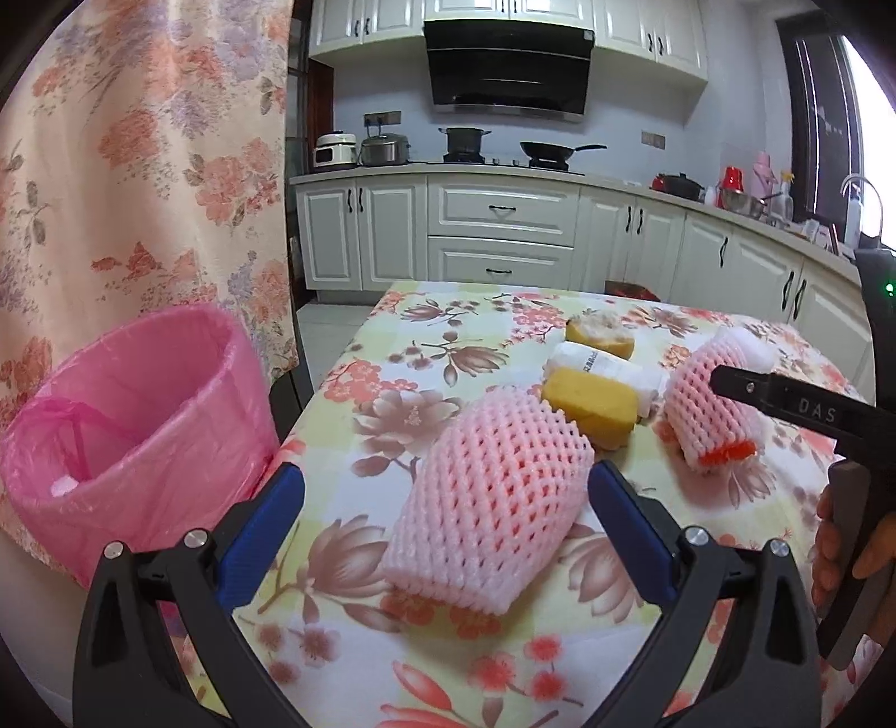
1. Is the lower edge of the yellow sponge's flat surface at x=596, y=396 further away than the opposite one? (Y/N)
N
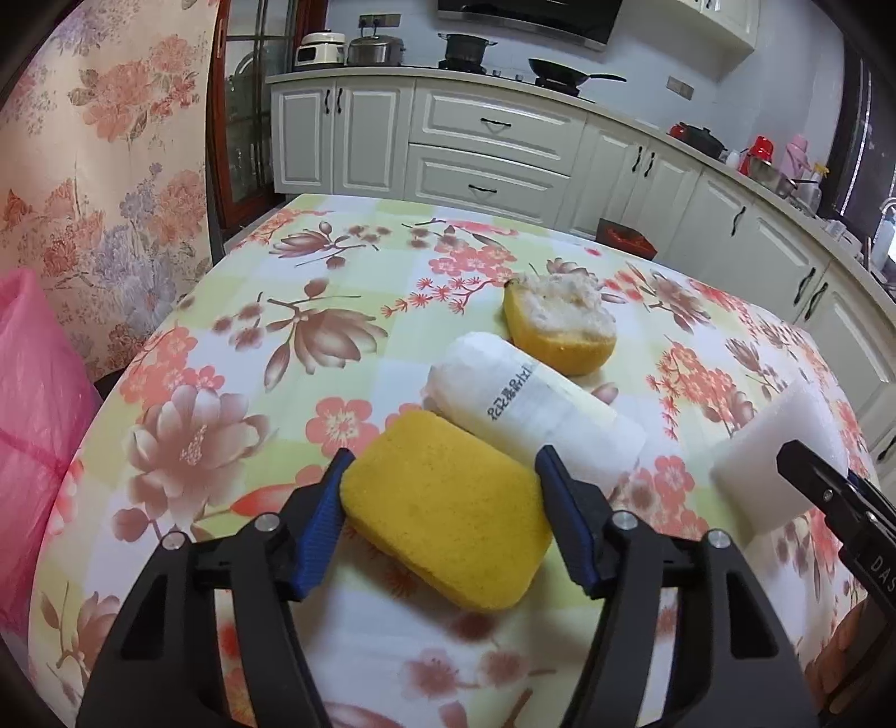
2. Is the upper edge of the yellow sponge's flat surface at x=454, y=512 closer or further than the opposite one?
Further
